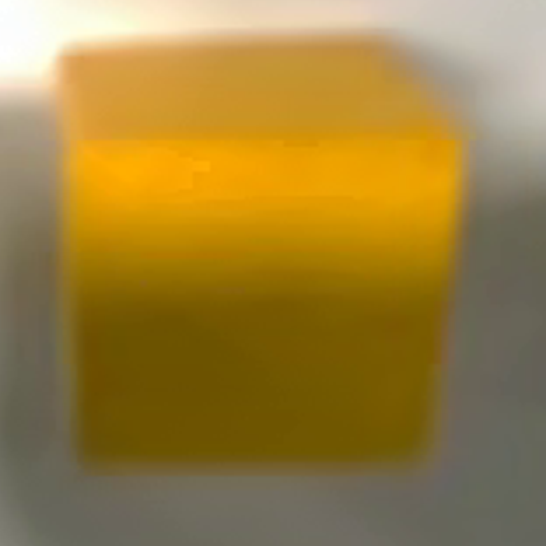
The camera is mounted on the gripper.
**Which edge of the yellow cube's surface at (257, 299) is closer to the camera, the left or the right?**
Left

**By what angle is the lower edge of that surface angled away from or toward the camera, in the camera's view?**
27° away

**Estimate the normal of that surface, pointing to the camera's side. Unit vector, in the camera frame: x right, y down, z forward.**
[0.16, 0.43, -0.89]

